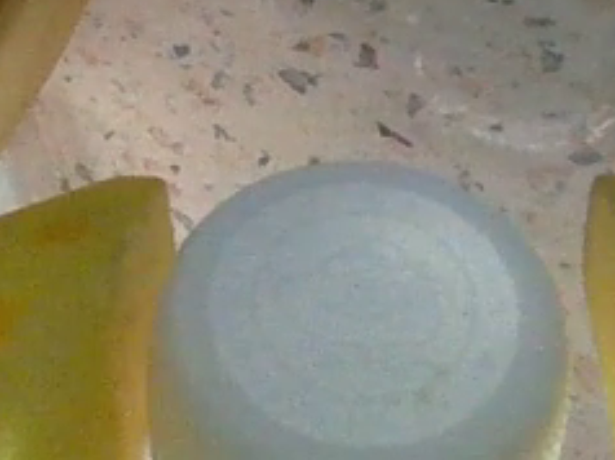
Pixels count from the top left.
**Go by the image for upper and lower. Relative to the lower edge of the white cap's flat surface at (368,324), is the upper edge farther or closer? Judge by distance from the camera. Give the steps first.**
Normal (right, down, forward): [-0.03, -0.48, -0.88]
Result: farther

